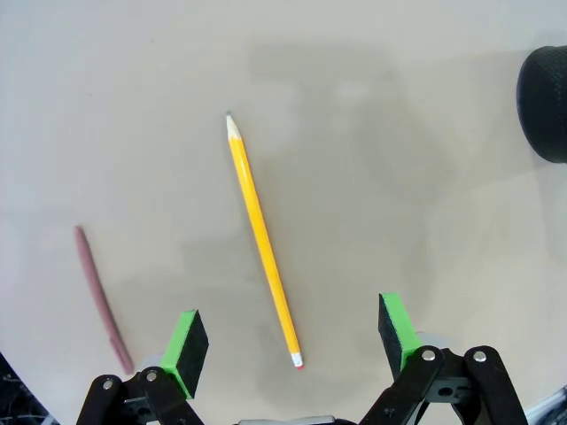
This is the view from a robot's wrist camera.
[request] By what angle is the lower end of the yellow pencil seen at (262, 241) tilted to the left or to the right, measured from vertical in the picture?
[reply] Right by 16°
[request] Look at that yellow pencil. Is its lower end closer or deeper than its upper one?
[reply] Deeper
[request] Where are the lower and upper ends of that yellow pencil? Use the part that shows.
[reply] (300, 368) and (228, 113)
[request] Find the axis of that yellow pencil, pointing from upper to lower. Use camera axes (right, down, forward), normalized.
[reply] (0.24, 0.93, 0.27)
